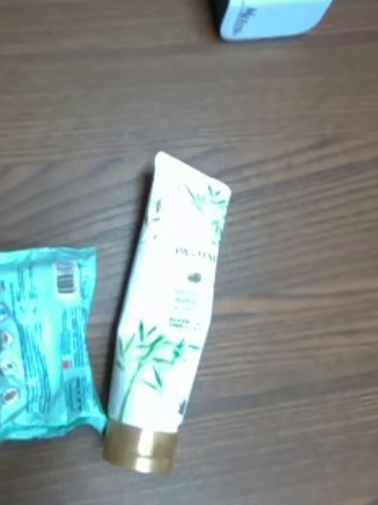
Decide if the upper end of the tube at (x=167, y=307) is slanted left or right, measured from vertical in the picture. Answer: Right
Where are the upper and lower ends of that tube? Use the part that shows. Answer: (x=197, y=159) and (x=133, y=470)
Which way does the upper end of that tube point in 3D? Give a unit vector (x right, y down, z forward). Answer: x=0.19, y=-0.96, z=0.19
